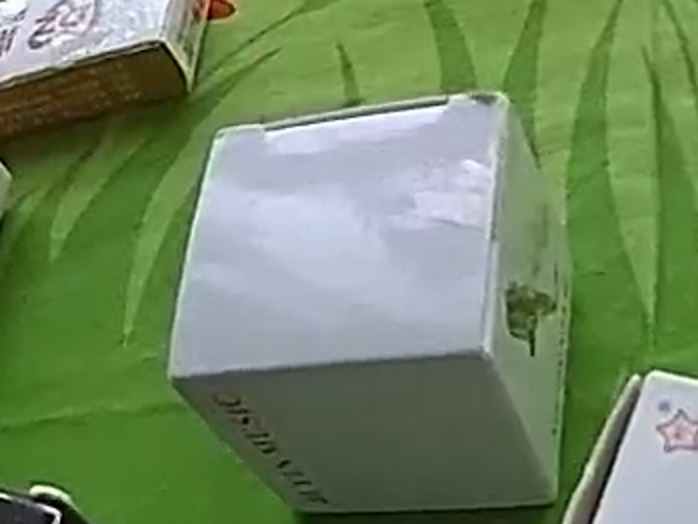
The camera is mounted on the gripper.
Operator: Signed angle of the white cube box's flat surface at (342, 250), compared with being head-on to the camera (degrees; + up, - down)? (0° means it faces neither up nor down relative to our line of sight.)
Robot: 35
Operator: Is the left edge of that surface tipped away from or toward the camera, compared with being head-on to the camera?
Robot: away
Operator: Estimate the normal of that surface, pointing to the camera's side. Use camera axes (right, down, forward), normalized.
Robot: (-0.33, -0.54, -0.78)
